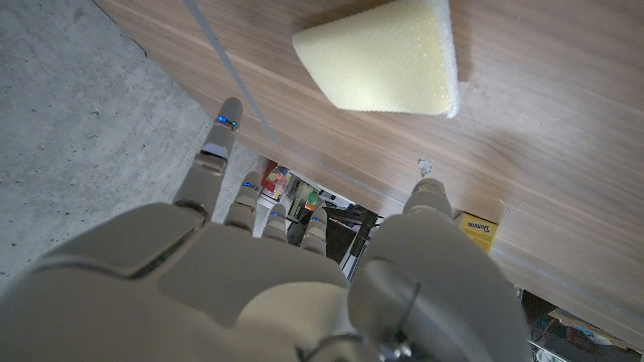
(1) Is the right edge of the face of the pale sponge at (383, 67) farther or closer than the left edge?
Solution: closer
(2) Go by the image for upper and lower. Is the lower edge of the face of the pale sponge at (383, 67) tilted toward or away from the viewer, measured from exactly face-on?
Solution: away
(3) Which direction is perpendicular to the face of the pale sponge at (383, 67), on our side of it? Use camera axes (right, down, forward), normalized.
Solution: [-0.46, 0.86, -0.22]
